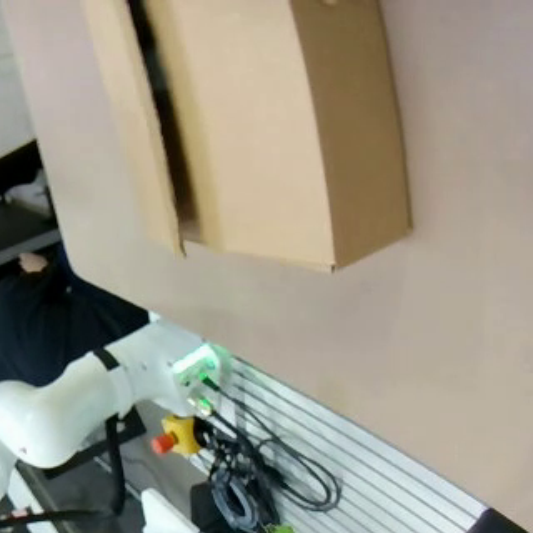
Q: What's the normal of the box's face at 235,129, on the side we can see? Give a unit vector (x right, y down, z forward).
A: x=-0.71, y=0.32, z=-0.63
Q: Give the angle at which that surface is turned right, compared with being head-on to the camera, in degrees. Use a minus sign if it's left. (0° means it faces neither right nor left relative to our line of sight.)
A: -48
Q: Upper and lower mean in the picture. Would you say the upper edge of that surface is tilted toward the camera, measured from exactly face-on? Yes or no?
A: Yes
